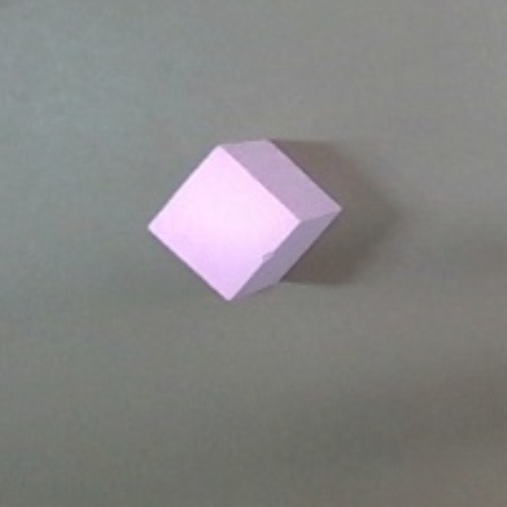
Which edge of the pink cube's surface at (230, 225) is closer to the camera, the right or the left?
The right edge

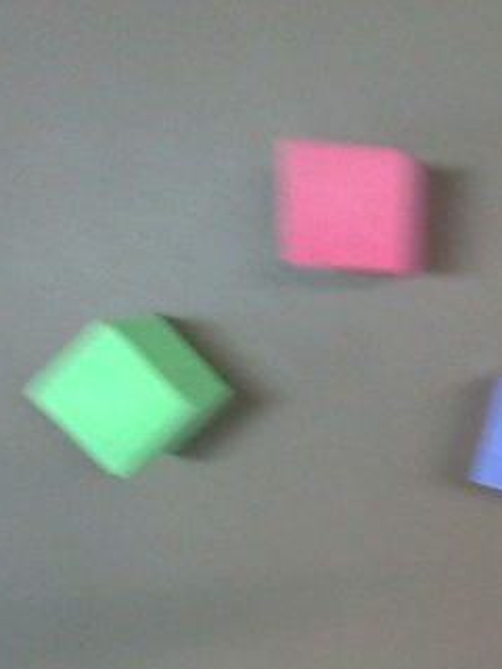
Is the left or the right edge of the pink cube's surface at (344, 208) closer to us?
The right edge

